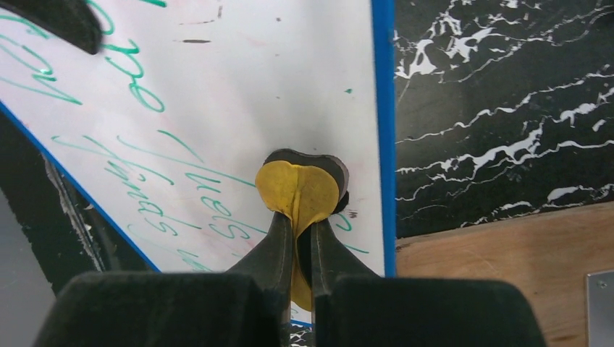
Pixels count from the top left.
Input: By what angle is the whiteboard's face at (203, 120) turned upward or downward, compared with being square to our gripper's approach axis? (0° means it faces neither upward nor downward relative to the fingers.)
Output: Upward by 5 degrees
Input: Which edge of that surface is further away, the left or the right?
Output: The left edge
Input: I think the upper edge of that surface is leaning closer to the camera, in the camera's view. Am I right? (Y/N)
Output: Y
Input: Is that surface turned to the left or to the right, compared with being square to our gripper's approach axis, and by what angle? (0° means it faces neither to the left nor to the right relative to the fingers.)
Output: To the left by 17 degrees
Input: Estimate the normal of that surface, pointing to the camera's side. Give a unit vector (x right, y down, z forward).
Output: (-0.28, 0.68, -0.68)
